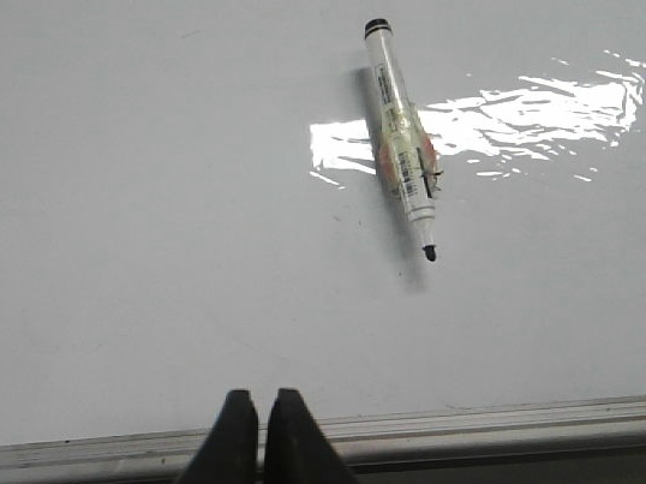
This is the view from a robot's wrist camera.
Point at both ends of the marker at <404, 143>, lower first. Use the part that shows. <433, 260> and <374, 19>
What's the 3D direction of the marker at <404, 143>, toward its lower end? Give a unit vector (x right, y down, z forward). (0.19, 0.94, -0.29)
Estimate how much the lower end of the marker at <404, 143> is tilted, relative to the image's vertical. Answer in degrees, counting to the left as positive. -14
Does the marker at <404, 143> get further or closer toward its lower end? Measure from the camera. Closer
